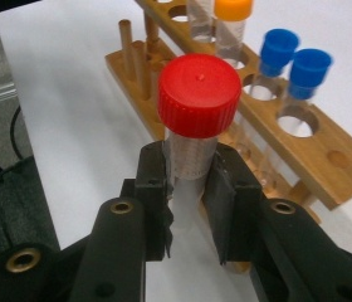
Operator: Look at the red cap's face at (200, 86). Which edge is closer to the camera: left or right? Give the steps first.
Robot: Normal (right, down, forward): [0.08, -0.52, -0.85]
Result: The left edge
